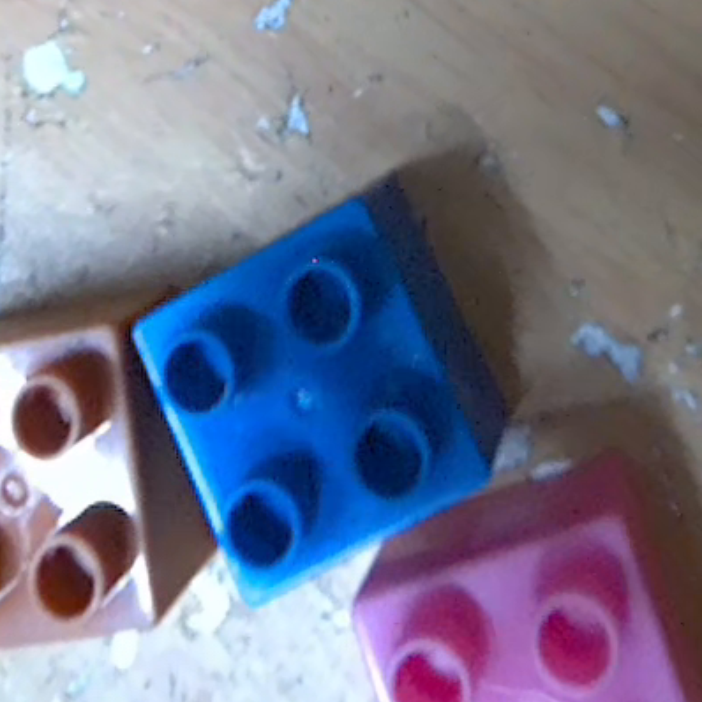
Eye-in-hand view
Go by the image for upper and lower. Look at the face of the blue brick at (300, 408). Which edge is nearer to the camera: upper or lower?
upper

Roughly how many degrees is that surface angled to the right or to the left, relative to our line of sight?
left by 16°

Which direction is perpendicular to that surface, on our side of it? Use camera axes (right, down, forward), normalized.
(-0.22, 0.22, -0.95)

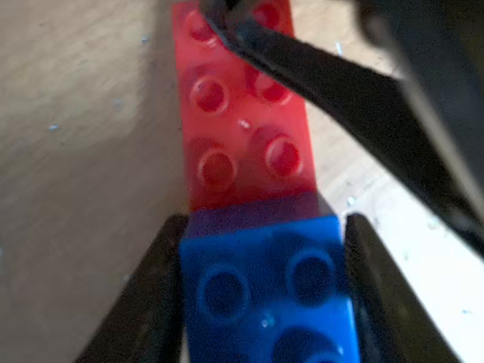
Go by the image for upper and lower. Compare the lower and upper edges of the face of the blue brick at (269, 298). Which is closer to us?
upper

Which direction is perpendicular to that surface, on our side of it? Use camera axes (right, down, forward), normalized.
(0.02, 0.23, -0.97)

